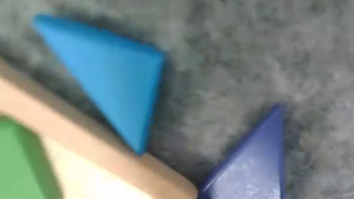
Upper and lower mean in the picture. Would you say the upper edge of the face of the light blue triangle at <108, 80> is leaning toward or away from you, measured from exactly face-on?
toward me
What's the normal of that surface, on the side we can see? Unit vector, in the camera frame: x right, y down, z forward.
[-0.06, 0.38, -0.93]
